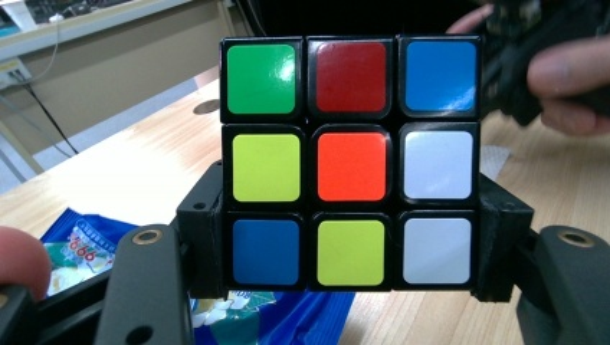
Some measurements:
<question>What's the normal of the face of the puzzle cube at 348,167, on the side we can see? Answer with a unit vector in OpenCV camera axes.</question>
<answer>[-0.05, 0.06, -1.00]</answer>
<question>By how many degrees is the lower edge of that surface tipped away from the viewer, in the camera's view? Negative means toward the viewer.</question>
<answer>3</answer>
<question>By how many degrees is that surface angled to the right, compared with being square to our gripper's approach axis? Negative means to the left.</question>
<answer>-3</answer>
